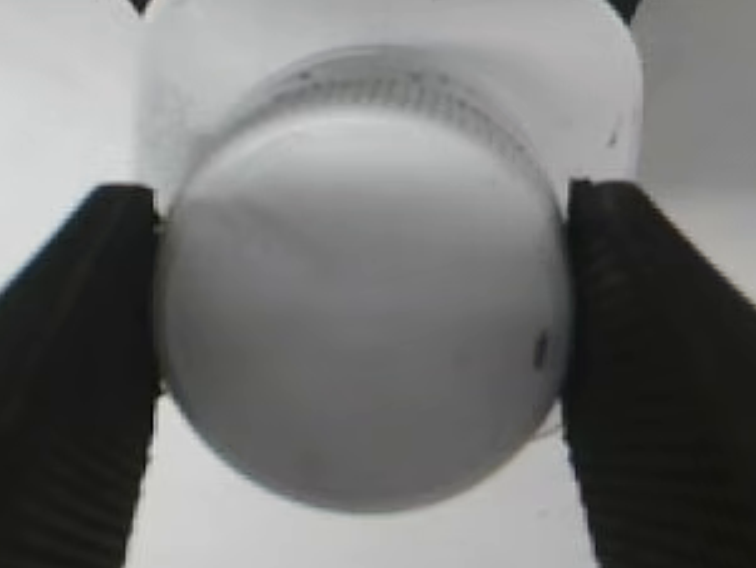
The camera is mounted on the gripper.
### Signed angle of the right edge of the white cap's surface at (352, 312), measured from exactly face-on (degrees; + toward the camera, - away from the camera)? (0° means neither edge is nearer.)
2

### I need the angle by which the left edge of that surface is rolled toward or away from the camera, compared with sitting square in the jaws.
2 degrees away

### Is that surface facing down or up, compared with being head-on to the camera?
Down

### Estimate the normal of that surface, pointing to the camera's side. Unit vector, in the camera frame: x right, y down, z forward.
(-0.01, 0.33, -0.95)

